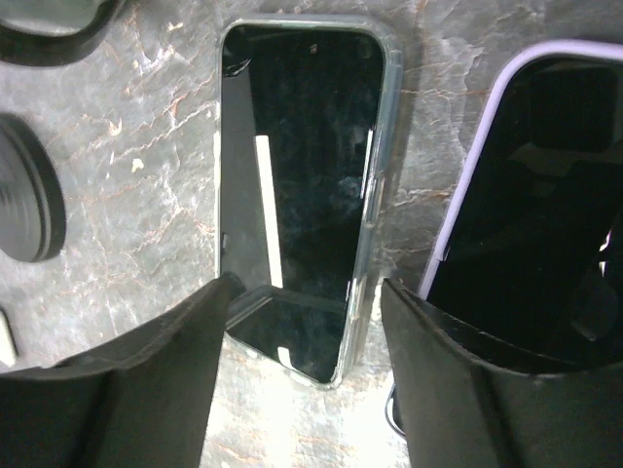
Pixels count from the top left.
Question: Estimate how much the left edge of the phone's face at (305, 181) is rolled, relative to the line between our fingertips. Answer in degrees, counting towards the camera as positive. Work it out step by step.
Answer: Normal (right, down, forward): x=-0.52, y=0.27, z=-0.81
Line between the fingertips: x=1.00, y=-0.01, z=0.01
Result: -32

